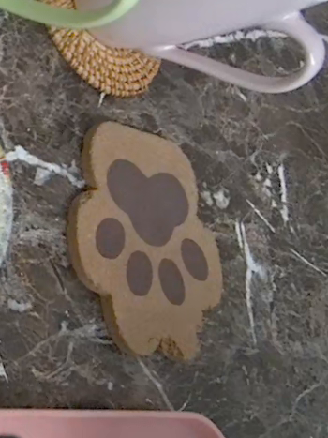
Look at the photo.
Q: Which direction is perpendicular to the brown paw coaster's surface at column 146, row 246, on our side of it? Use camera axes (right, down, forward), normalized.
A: (0.82, -0.16, -0.55)
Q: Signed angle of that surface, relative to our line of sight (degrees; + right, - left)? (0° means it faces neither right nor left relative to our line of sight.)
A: 55
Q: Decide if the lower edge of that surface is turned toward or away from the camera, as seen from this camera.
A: toward
